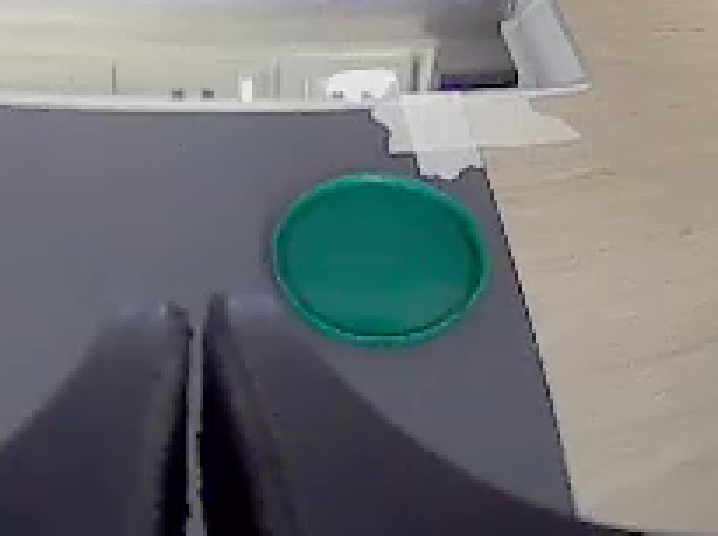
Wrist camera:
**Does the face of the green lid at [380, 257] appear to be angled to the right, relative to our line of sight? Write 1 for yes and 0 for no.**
1

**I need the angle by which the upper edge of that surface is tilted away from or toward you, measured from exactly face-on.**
32° away from me

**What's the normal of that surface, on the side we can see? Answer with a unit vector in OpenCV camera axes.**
[0.17, -0.52, -0.84]

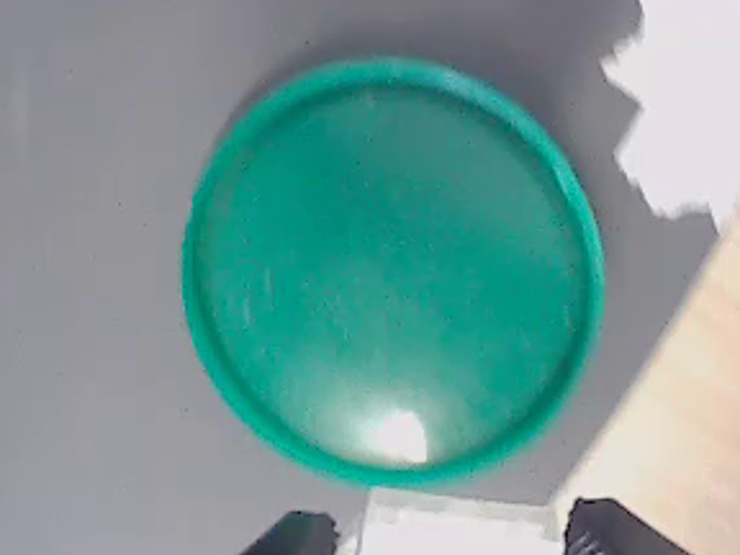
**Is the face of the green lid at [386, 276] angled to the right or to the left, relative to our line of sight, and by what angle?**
3° to the left

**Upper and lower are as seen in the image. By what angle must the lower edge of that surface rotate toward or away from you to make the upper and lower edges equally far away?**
Turn it 6° toward me

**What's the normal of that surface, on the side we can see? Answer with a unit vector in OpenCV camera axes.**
[-0.08, 0.11, -0.99]

